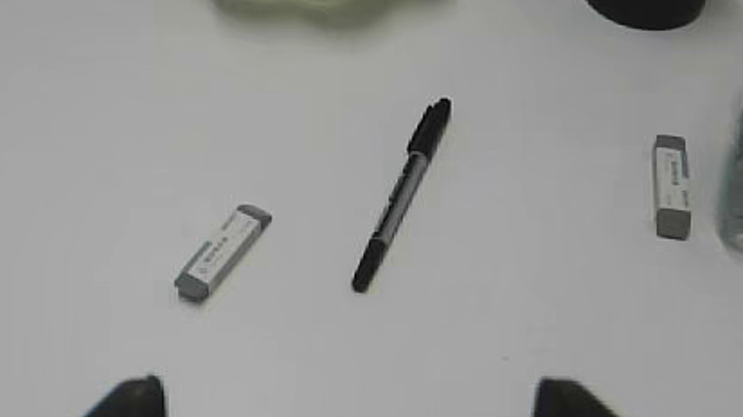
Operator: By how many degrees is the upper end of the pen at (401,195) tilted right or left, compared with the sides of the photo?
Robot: 24 deg right.
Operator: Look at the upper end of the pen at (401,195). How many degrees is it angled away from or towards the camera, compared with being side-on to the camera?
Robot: 40 deg away from the camera.
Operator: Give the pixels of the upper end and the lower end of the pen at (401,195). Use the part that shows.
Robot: (445,98) and (358,291)
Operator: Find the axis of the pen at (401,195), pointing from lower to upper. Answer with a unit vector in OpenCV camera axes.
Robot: (0.34, -0.72, 0.61)
